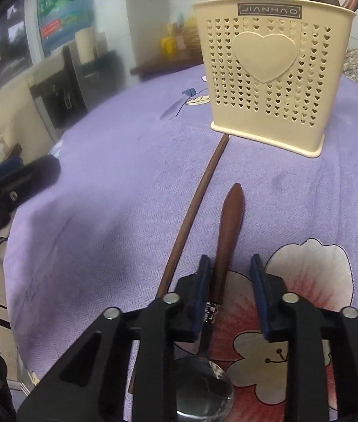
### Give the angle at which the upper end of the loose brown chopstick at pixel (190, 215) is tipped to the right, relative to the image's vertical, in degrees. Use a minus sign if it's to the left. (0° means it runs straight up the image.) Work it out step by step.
Ends: upper (226, 133); lower (159, 298)
Result: 22

